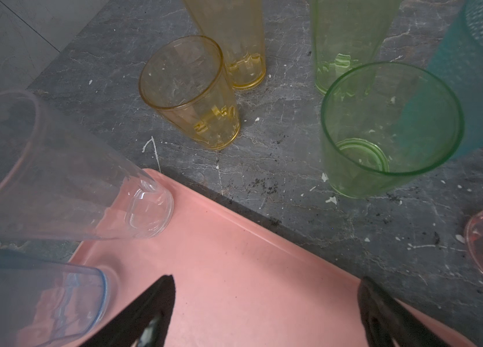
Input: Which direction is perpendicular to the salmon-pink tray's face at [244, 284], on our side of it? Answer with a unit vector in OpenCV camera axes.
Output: [-0.29, -0.36, -0.89]
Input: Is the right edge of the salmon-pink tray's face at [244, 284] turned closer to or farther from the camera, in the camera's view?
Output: Closer.
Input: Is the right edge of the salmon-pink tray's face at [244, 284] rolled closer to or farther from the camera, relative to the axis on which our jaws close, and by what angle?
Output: 11 deg closer.
